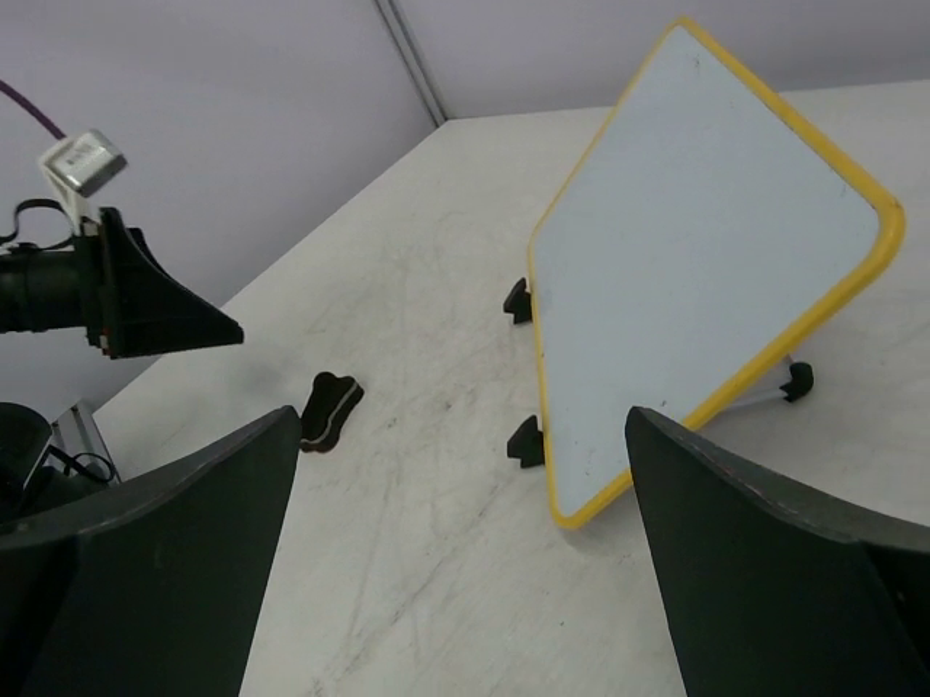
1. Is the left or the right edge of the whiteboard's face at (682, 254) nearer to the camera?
the right edge
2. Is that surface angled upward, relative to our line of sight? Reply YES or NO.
YES
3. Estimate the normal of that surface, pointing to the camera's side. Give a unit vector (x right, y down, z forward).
[-0.90, -0.34, -0.26]
